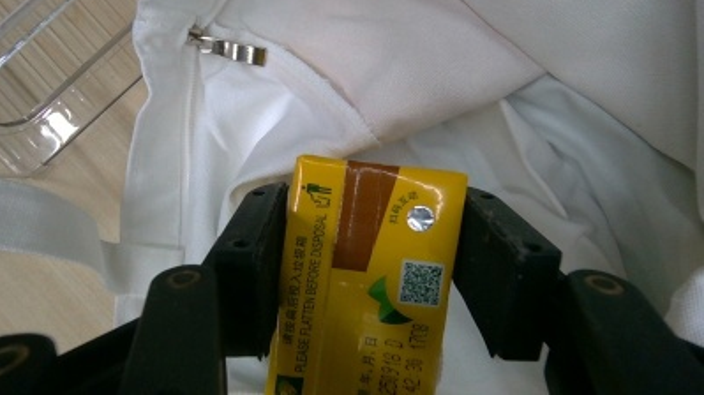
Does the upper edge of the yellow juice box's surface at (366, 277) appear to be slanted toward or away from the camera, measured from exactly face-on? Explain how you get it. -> Normal (right, down, forward): (0.05, 0.11, -0.99)
Result: Toward the camera
